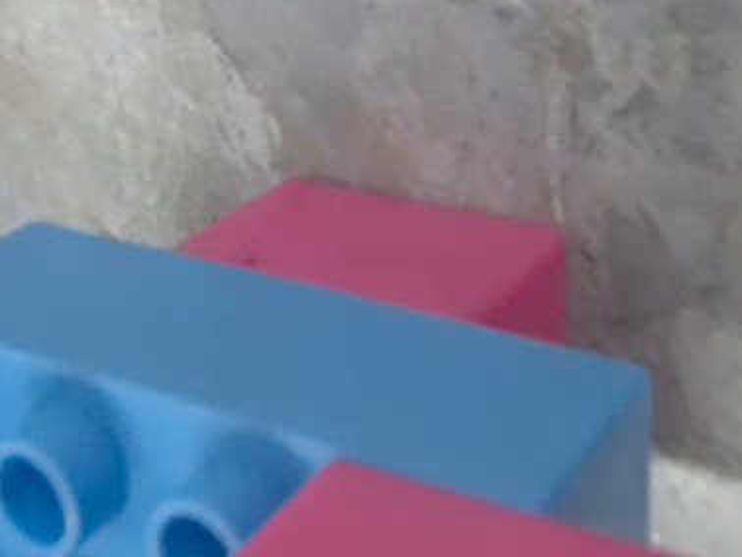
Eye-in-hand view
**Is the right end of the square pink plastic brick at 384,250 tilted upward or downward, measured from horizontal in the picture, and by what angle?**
12 deg downward.

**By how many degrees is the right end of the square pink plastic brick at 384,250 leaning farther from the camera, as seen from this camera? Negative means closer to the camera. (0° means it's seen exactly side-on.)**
-32

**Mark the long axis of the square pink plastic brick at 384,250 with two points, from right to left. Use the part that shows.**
577,292 and 186,207

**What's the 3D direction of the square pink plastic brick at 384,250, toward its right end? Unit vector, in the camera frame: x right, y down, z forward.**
x=0.83, y=0.19, z=-0.53

